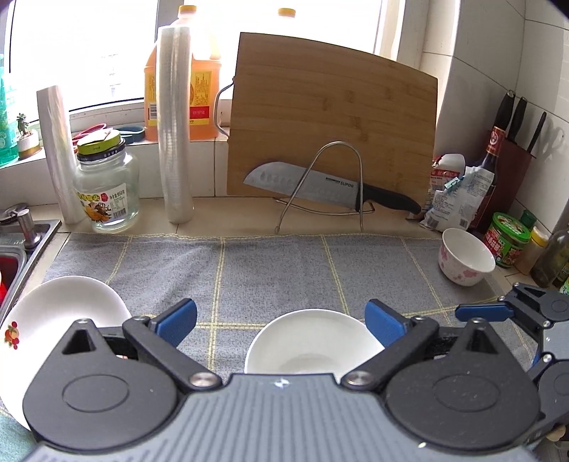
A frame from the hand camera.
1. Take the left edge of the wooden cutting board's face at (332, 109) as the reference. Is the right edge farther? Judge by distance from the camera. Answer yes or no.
Yes.
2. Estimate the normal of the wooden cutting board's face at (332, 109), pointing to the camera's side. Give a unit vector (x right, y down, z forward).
x=0.18, y=0.31, z=-0.93
